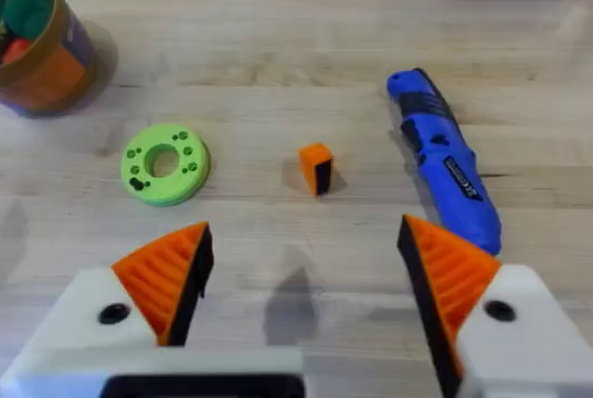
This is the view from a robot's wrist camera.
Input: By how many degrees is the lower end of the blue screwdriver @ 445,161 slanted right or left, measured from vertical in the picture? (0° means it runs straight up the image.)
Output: 23 deg right
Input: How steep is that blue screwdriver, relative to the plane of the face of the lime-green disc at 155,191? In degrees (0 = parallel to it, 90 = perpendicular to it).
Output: 3 deg
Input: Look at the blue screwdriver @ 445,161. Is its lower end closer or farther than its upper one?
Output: closer
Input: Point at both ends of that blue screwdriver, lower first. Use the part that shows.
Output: 486,257 and 406,67
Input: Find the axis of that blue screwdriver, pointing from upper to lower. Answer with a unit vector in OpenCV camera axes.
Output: [0.25, 0.91, -0.32]
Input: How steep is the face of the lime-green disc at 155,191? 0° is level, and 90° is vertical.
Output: 0 deg
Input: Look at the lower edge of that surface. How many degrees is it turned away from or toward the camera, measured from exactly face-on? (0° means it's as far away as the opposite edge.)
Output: 18 deg toward
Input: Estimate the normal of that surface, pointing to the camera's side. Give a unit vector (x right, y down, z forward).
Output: [-0.06, -0.27, -0.96]
